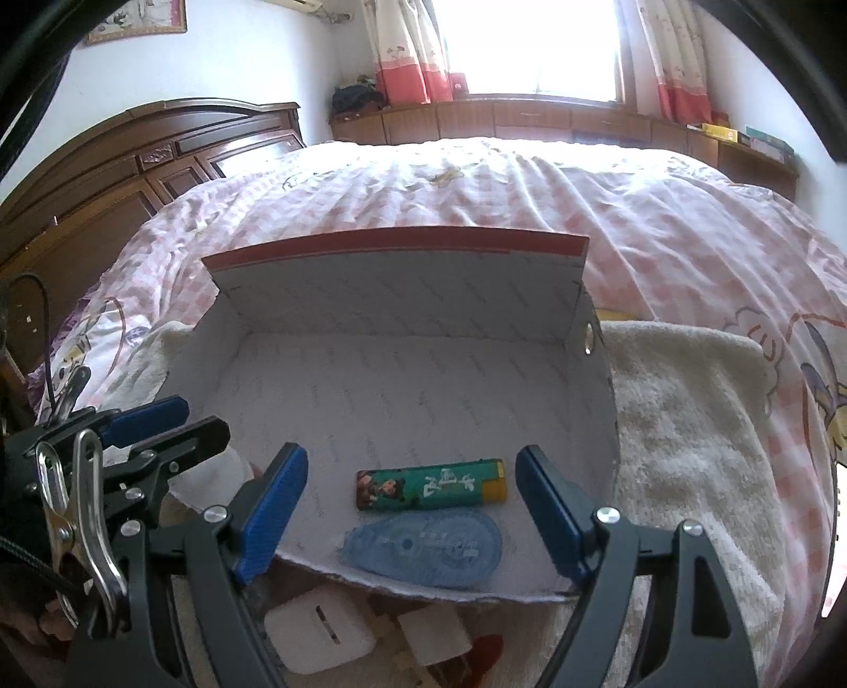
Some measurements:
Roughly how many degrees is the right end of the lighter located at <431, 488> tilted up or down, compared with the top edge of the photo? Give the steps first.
Ends: right <506, 480>; left <355, 491>
Result: 4 degrees up
